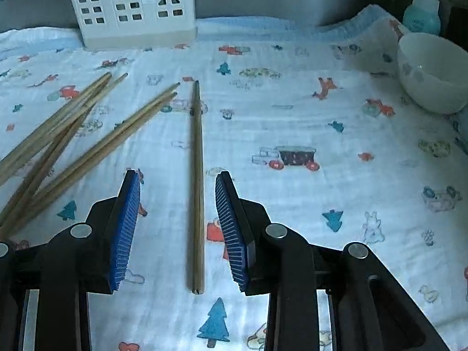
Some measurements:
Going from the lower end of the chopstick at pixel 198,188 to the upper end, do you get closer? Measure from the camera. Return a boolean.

False

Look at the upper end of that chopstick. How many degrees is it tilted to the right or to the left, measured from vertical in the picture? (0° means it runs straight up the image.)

0°

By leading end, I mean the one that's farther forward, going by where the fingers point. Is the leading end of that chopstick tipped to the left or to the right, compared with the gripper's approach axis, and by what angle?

Right by 3°

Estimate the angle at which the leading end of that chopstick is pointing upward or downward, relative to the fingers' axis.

Up by 22°

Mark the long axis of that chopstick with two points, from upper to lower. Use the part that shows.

196,80 and 197,294

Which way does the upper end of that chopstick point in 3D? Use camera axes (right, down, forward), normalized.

x=-0.10, y=-0.77, z=0.63

